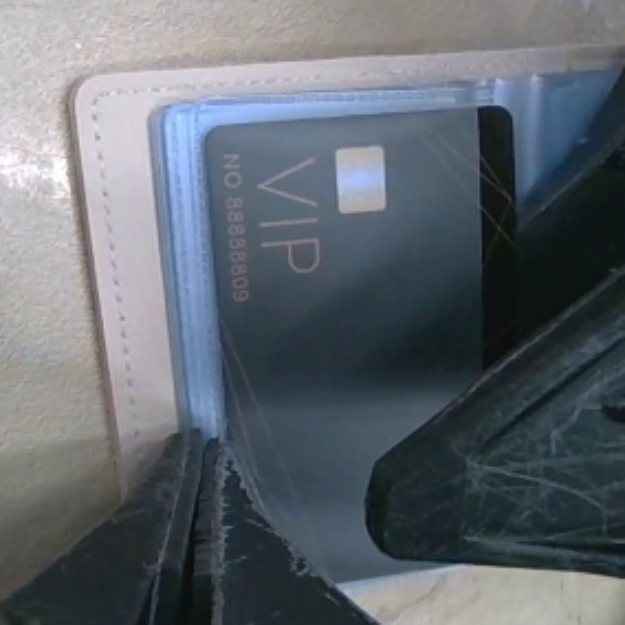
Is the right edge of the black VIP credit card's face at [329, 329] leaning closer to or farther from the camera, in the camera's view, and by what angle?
Farther by 17°
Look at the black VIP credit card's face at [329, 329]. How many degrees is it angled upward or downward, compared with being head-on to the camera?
Down by 10°
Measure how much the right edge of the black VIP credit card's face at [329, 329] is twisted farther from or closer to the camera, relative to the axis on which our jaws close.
Farther by 11°
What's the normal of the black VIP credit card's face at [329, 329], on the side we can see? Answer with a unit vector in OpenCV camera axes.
[0.28, 0.15, -0.95]
